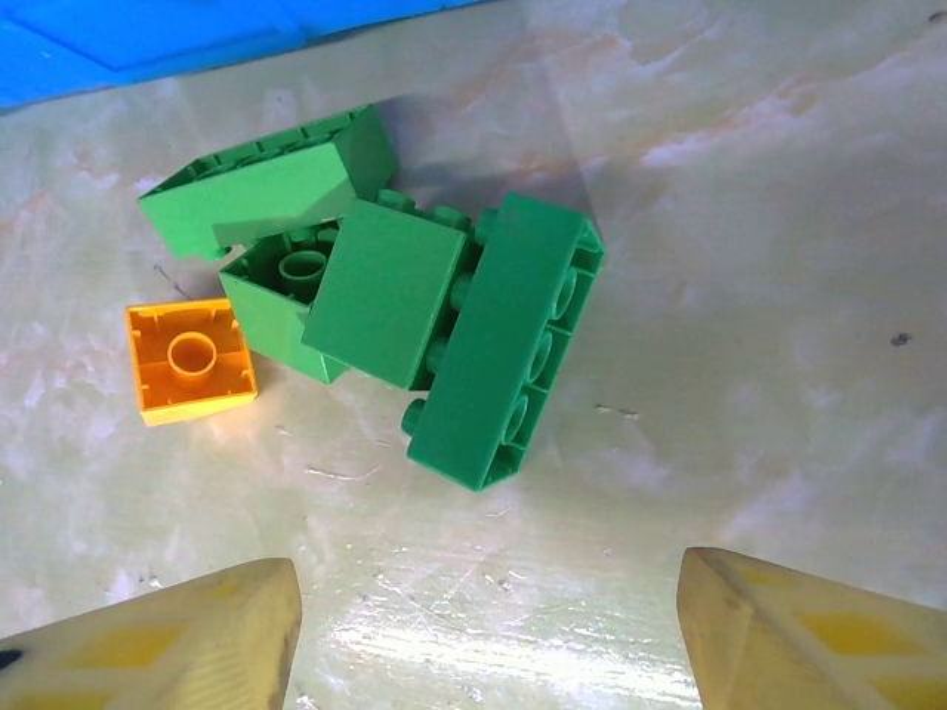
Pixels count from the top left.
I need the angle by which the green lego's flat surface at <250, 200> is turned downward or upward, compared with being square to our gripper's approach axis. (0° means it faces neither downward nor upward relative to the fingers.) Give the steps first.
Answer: Normal (right, down, forward): [-0.22, 0.55, -0.80]
Fingers: [0.01, -0.42, 0.91]
Result: 10 degrees down
